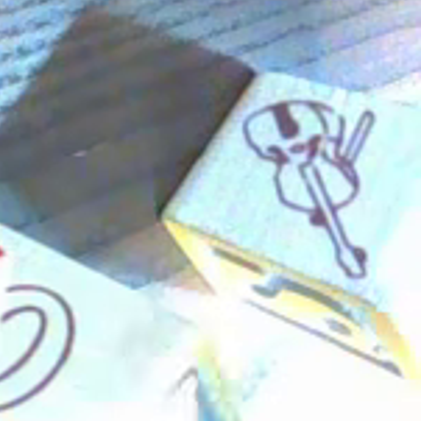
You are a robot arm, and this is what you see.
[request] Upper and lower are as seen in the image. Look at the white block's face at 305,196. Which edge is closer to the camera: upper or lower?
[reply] The lower edge
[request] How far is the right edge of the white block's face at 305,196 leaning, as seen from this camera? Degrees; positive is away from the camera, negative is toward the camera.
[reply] -14
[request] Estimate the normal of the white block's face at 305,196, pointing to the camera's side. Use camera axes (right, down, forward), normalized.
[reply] [-0.26, -0.45, -0.85]
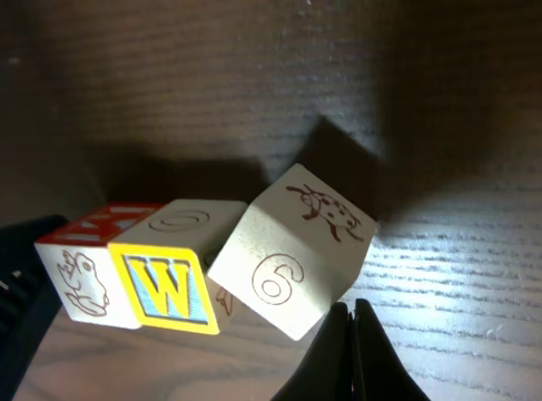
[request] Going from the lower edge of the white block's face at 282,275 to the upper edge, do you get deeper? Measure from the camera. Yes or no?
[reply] No
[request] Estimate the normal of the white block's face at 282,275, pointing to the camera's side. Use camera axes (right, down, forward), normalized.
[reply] [-0.37, 0.32, -0.87]
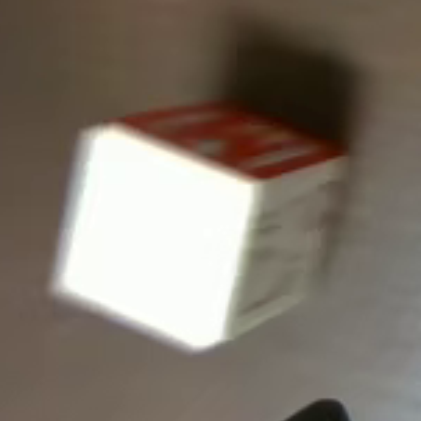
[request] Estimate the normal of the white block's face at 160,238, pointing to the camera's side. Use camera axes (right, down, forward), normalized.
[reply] [-0.59, 0.19, -0.78]
